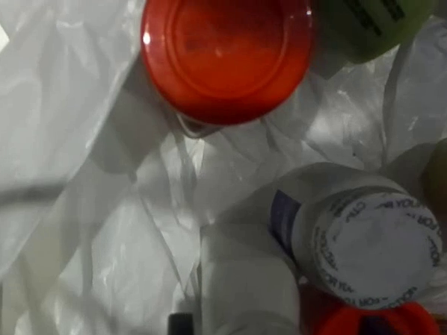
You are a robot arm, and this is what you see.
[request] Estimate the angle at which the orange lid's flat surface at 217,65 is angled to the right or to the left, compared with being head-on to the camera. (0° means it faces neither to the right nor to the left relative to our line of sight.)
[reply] 2 deg right
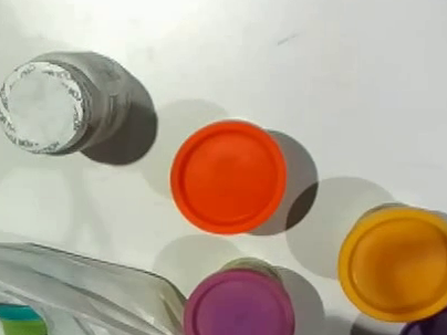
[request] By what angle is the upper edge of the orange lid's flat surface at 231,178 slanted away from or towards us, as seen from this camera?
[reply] 1 deg towards
